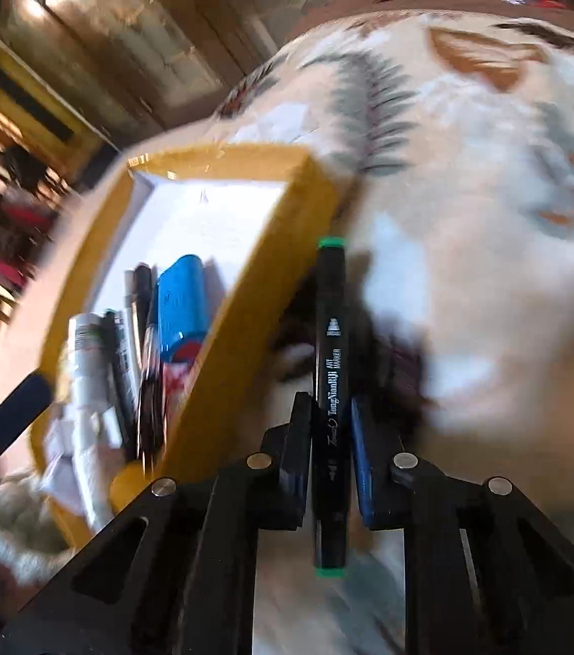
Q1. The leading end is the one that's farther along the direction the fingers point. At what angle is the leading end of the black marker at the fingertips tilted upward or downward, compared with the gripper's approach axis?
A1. Upward by 60 degrees

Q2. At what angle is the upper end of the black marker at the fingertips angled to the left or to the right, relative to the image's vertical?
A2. 0 degrees

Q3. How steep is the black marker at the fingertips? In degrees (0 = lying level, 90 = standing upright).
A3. 0 degrees

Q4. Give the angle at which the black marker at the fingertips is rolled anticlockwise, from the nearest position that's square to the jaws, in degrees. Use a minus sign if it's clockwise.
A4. 1

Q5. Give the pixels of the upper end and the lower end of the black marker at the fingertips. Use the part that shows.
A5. column 330, row 237 and column 332, row 575

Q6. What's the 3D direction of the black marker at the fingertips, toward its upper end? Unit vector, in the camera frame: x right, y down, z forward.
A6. x=0.03, y=-0.96, z=0.27

